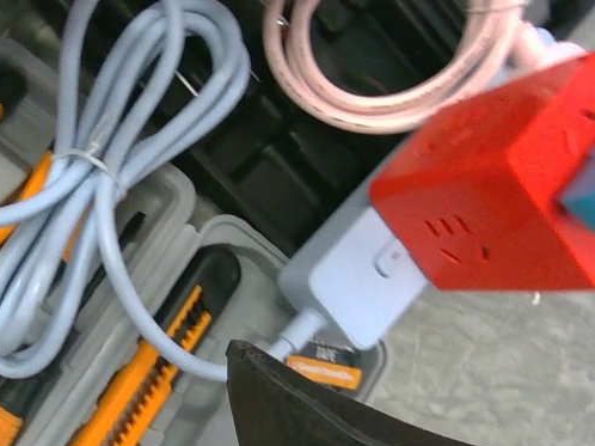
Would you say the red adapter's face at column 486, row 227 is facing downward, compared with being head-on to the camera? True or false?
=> True.
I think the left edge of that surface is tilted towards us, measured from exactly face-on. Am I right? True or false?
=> False.
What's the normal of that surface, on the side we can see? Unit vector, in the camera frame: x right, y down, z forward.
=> [-0.59, 0.62, -0.51]
